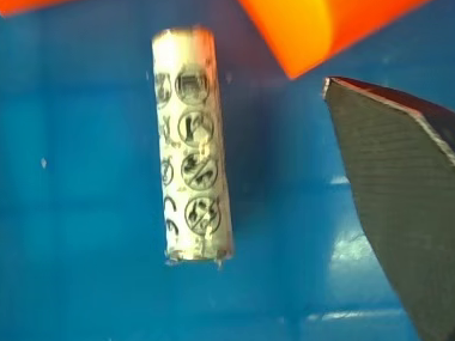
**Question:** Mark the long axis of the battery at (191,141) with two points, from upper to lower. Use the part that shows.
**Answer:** (182,27) and (201,262)

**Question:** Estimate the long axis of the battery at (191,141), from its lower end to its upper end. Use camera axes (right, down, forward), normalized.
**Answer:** [-0.07, -1.00, -0.07]

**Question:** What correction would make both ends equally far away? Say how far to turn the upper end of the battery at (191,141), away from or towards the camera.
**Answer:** 0 degrees

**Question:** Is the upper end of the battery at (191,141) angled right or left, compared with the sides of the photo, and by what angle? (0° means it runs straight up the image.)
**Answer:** left by 5 degrees

